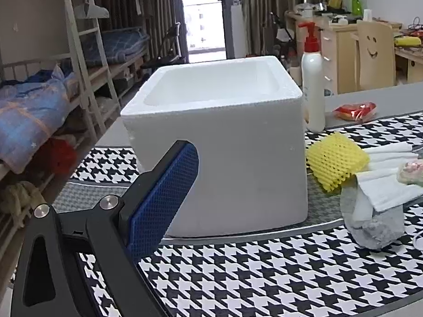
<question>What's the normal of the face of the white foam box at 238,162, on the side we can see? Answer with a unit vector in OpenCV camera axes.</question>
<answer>x=-0.05, y=0.54, z=-0.84</answer>
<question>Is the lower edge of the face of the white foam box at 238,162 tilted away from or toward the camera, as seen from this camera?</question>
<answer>away</answer>
